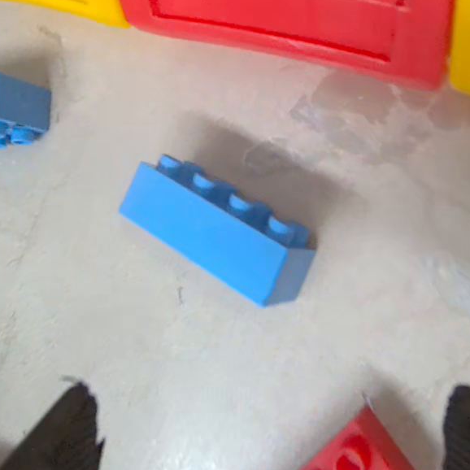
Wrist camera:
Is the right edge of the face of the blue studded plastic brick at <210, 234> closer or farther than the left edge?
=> Closer.
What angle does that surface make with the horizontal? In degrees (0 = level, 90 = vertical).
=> 1°.
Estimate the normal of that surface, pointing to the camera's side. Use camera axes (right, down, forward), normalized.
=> [-0.41, -0.05, -0.91]
